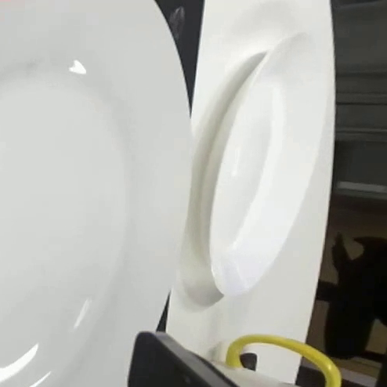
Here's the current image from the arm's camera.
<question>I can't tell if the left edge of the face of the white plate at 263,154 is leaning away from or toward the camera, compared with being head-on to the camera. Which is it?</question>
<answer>Toward</answer>
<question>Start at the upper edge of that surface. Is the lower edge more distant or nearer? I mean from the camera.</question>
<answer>More distant</answer>
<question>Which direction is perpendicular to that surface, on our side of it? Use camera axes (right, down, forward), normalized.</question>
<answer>x=0.91, y=0.17, z=-0.37</answer>
